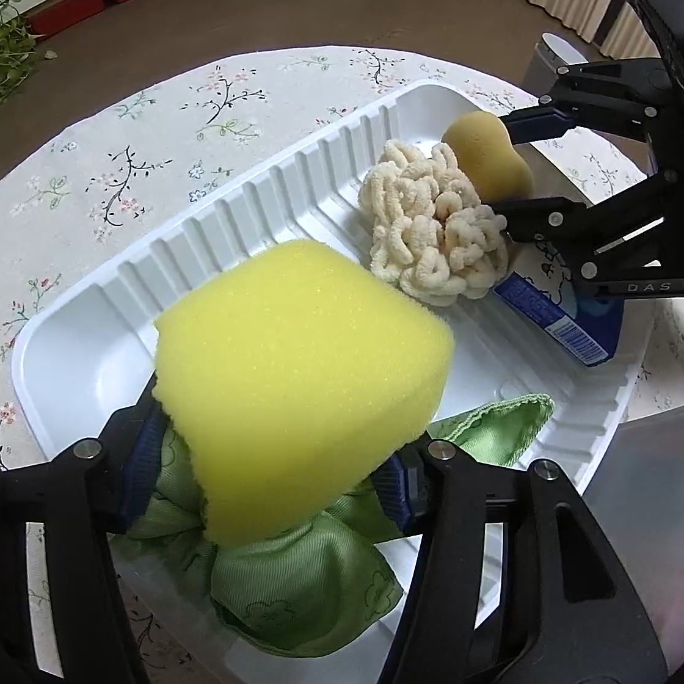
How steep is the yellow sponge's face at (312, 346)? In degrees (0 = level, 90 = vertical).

20°

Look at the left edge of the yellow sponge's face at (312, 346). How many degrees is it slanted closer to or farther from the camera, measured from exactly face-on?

0°

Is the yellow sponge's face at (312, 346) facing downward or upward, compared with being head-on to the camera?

upward

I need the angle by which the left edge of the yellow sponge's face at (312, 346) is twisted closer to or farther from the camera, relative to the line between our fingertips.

6° farther from the camera

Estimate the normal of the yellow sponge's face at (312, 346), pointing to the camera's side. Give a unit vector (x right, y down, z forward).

[0.06, -0.58, -0.81]

